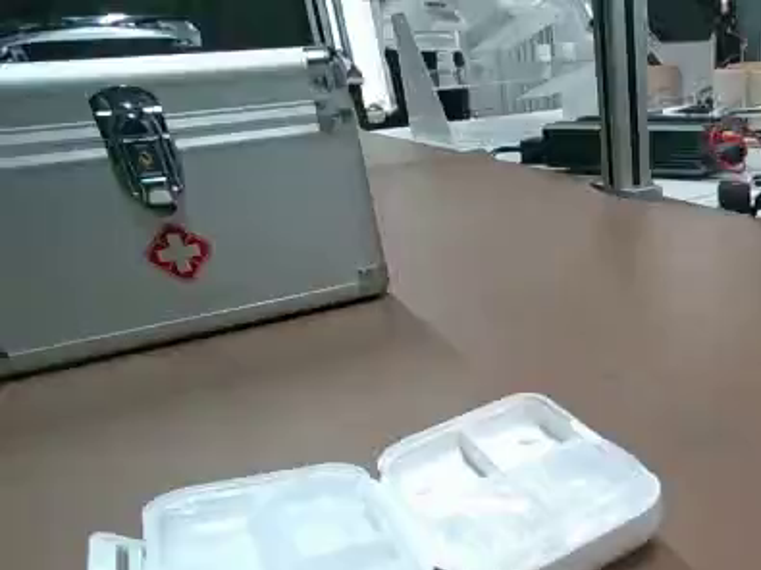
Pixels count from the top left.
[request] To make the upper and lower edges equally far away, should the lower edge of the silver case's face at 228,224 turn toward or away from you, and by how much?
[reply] turn it toward me by 9°
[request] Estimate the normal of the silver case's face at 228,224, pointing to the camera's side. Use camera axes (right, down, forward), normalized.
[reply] [0.28, 0.21, -0.94]
